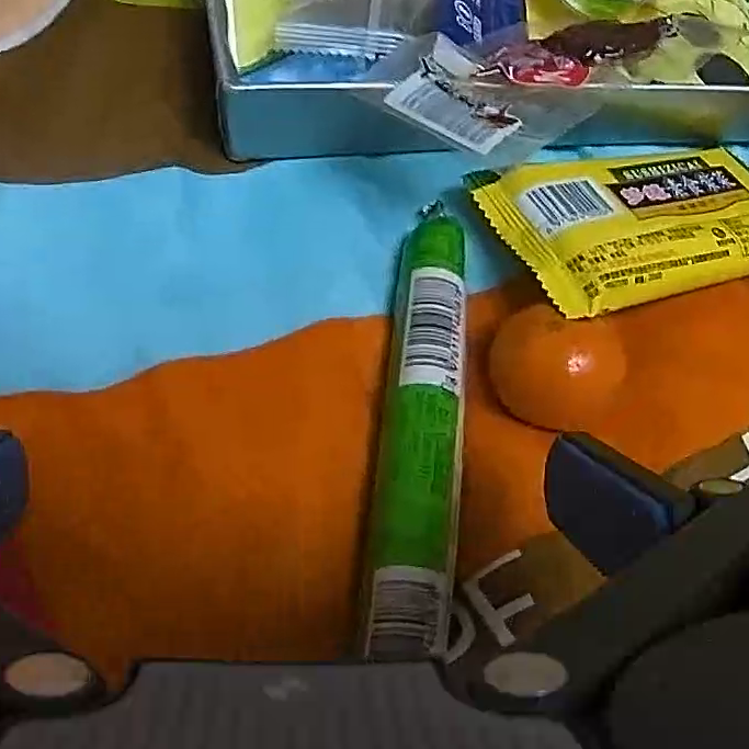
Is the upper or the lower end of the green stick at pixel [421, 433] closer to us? The lower end.
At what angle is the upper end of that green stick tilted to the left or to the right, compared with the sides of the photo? 4 deg to the right.
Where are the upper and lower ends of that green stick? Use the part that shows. [434, 204] and [401, 661]
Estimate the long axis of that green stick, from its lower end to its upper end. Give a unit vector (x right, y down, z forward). x=0.09, y=-0.83, z=0.56
